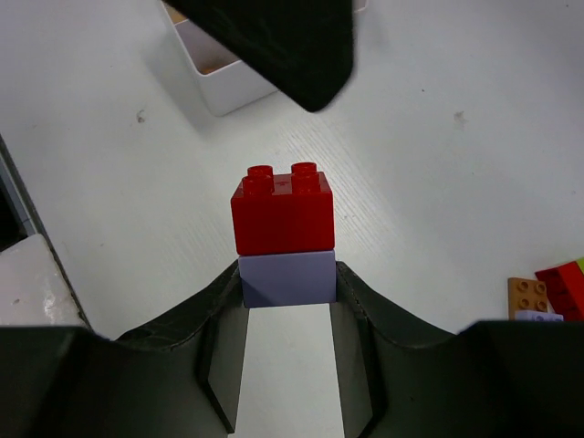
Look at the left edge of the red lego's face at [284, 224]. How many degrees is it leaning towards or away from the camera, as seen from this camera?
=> Away by 4 deg
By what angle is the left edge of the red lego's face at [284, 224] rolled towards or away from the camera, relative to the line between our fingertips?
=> Away by 2 deg
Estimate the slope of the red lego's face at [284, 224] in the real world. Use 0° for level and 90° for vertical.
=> 34 deg
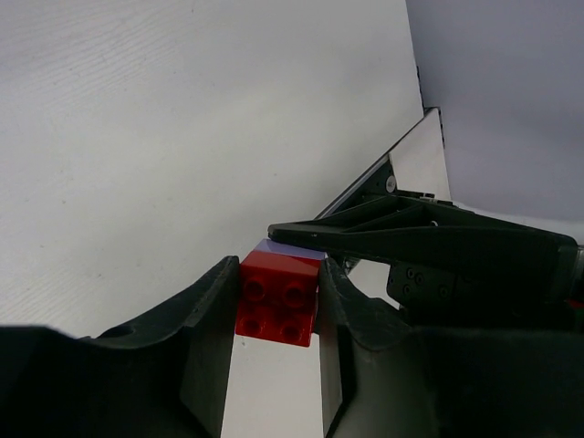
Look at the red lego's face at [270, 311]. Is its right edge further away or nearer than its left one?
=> Nearer
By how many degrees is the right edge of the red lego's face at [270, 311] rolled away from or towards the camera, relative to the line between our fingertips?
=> Towards by 7 deg
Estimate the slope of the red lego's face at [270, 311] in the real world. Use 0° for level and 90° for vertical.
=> 50 deg
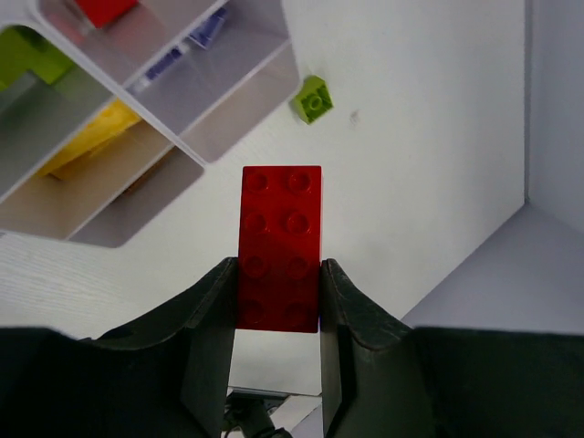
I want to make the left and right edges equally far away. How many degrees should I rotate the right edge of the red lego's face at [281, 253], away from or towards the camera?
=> Turn it away from the camera by 2 deg
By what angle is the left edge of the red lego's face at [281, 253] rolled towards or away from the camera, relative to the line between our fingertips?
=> Away by 1 deg
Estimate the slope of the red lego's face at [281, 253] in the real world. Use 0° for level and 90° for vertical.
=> 54 deg
